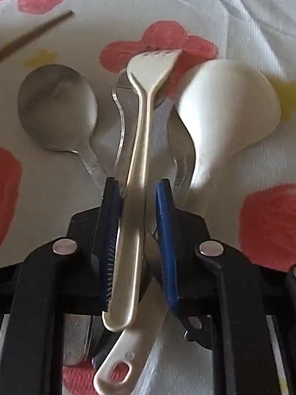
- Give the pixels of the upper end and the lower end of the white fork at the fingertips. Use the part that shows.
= (149, 46) and (123, 332)
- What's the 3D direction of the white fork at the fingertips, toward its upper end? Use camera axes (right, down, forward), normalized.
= [0.08, -0.99, 0.14]
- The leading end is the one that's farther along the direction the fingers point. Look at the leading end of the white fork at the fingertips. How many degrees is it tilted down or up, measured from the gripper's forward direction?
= 51° up
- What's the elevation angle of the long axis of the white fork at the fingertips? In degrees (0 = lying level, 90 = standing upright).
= 7°
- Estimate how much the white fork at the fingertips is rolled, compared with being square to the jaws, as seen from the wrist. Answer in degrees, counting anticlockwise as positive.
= -6
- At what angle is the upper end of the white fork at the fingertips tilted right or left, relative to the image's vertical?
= 5° right
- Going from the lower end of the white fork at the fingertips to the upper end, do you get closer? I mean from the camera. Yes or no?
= no
